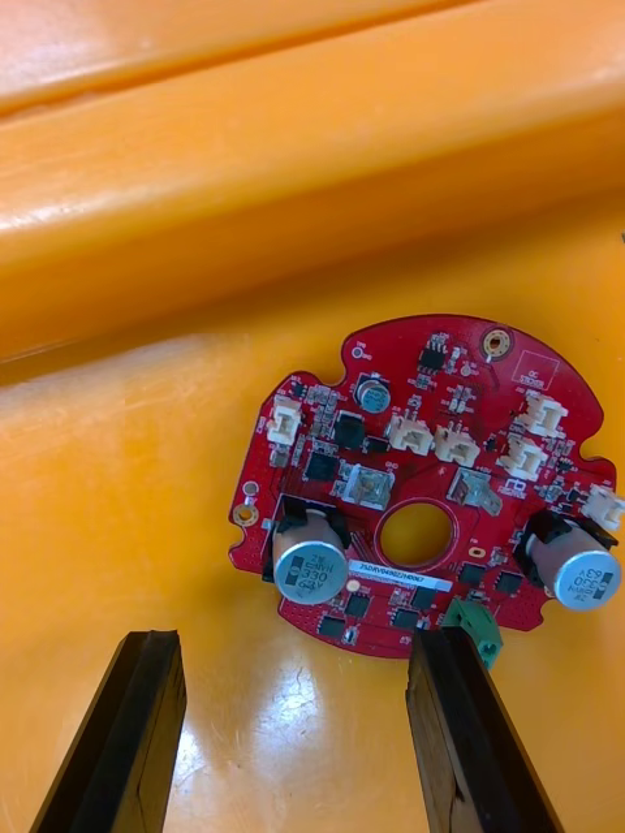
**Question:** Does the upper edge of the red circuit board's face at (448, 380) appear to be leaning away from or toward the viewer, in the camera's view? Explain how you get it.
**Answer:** Normal (right, down, forward): x=0.08, y=0.29, z=-0.95
Result: Toward

